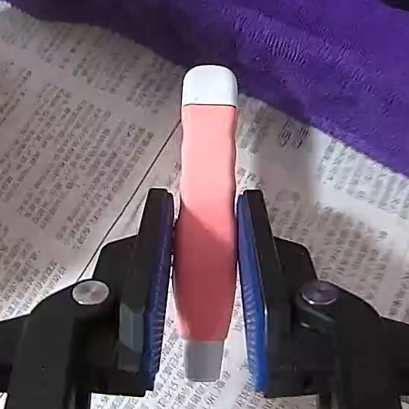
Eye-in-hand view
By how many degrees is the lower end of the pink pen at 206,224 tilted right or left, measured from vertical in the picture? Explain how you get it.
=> Ends: lower 201,380; upper 211,65
Result: 2 degrees left
